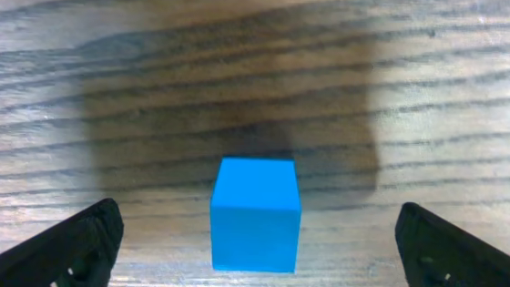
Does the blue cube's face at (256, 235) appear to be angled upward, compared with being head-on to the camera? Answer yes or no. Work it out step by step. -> Normal (right, down, forward): [-0.04, 0.37, -0.93]
Result: No.
